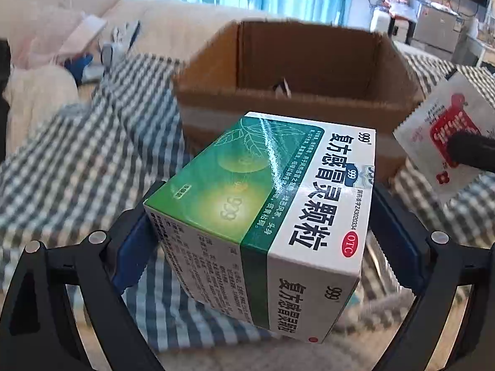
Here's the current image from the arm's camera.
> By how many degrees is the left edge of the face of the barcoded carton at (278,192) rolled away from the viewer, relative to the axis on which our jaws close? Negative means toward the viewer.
1
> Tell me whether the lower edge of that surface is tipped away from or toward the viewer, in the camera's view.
toward
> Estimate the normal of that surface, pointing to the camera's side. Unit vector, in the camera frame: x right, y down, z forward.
x=-0.06, y=-0.73, z=-0.68
